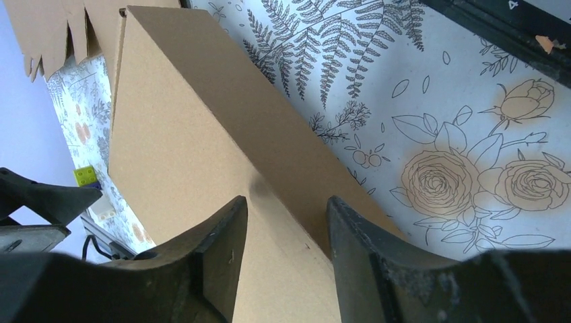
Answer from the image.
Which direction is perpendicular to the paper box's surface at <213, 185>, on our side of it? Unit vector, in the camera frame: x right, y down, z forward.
[-0.60, 0.33, -0.73]
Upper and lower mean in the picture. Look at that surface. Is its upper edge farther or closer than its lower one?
closer
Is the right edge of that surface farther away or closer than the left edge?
closer
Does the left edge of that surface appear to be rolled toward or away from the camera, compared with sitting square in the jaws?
away
